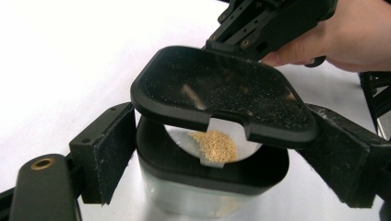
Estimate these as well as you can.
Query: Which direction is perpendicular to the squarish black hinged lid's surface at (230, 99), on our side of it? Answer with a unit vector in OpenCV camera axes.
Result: [0.16, -0.72, -0.67]
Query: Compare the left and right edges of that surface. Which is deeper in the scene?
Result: Right.
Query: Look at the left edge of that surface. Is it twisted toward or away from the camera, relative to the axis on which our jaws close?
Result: Toward.
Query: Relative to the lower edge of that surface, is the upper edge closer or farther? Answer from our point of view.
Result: Farther.
